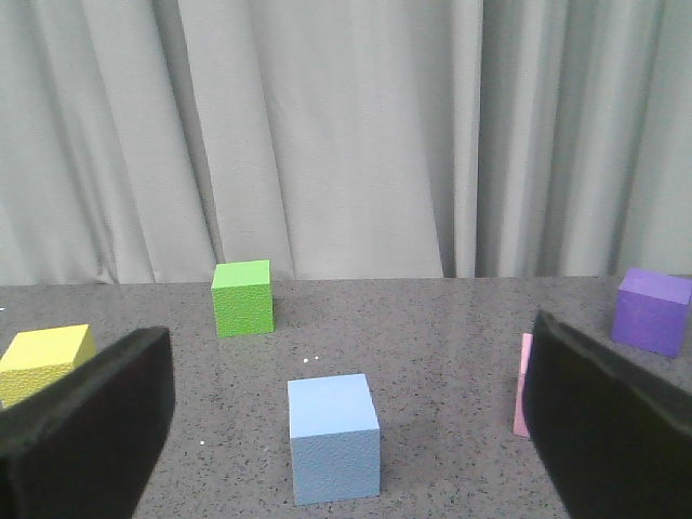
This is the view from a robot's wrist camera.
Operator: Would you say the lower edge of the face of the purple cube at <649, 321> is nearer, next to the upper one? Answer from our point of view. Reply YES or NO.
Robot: NO
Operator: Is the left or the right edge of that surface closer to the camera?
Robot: The right edge
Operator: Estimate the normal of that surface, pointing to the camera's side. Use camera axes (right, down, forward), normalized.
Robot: x=-0.60, y=0.36, z=-0.72
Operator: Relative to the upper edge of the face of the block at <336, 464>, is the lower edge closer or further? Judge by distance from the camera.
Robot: Further
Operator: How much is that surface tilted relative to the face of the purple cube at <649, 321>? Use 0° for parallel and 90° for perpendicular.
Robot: 44 degrees
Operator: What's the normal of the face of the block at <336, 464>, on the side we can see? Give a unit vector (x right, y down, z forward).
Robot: x=0.12, y=0.41, z=-0.90
